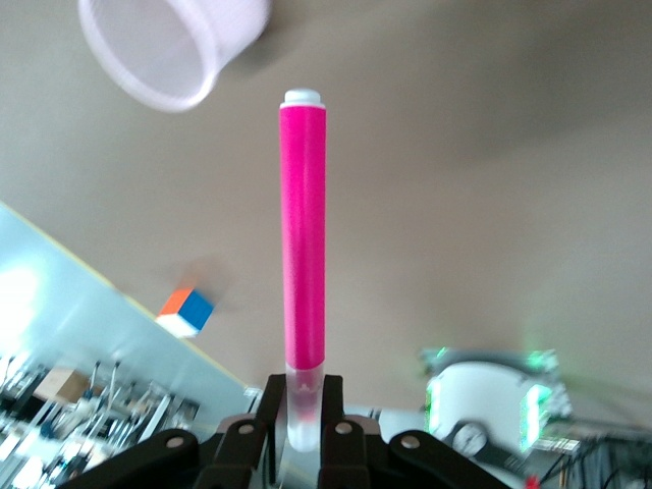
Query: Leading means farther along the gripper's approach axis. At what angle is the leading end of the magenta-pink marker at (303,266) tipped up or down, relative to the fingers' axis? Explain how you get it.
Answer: Ends: lower (305,450); upper (302,89)
Axis, upper to lower (right, down, forward): (-0.01, 0.94, 0.35)
Fingers: (0.01, -0.08, 1.00)
Result: 74° down
